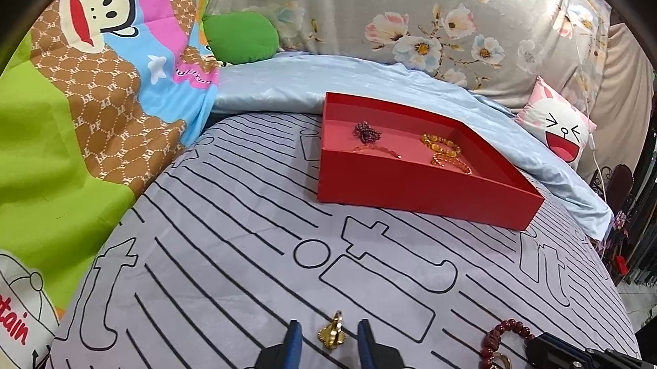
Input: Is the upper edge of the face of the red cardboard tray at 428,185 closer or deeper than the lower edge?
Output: Closer
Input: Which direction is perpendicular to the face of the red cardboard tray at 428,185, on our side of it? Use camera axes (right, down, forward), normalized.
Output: [0.00, 0.56, -0.83]
